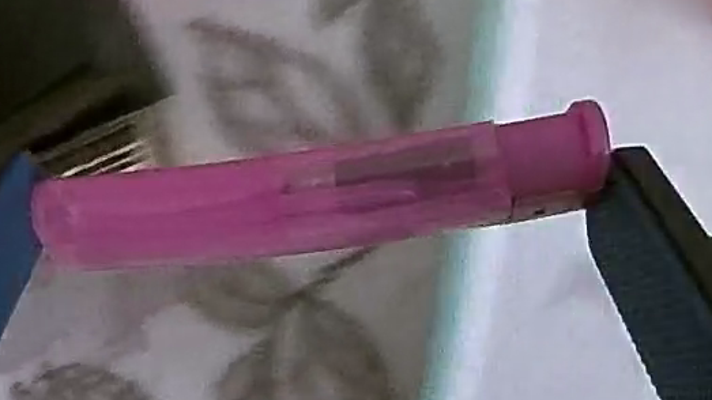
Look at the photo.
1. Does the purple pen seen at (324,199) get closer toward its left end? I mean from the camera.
No
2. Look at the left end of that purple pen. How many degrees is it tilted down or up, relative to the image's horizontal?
Down by 8°
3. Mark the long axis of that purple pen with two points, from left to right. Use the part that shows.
(33,231) and (611,145)
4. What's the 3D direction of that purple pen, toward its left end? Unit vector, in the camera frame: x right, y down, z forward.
[-0.98, 0.15, 0.10]
